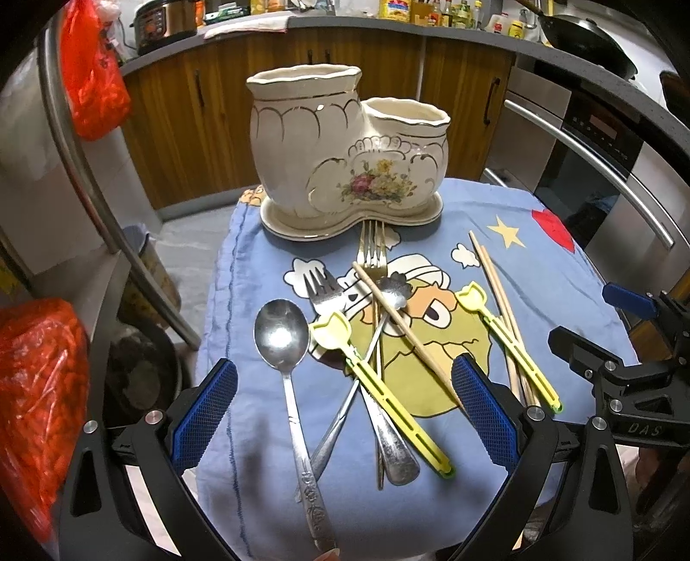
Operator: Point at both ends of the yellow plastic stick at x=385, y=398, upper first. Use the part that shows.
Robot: x=320, y=316 and x=452, y=476
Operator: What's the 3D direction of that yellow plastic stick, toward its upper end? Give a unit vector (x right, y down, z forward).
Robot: [-0.59, -0.69, 0.42]
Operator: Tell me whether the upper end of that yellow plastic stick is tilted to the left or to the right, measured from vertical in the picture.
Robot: To the left
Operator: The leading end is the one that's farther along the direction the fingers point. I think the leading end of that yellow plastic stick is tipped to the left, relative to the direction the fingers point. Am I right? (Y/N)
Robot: Y
